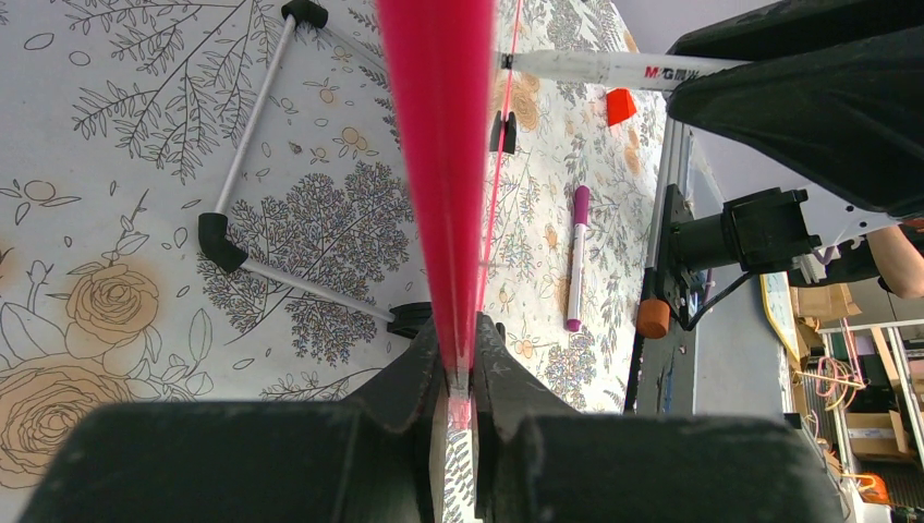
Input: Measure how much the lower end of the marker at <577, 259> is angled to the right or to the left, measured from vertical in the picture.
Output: 4° left
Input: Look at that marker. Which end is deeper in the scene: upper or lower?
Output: upper
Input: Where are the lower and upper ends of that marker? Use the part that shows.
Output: <572, 331> and <583, 185>
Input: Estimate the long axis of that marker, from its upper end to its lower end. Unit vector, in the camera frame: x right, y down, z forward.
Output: [-0.18, 0.86, -0.48]
